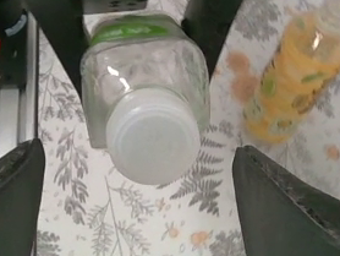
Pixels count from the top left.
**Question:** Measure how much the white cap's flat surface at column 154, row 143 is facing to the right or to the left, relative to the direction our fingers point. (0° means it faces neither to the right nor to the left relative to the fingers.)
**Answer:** to the right by 2 degrees

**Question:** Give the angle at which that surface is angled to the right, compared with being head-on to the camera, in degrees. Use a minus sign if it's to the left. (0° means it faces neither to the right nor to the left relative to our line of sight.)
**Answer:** 3

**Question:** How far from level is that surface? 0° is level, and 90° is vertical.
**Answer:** 55 degrees

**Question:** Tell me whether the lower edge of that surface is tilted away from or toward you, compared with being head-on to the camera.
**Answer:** away from me

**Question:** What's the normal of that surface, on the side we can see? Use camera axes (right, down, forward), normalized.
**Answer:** [0.08, 0.48, -0.87]

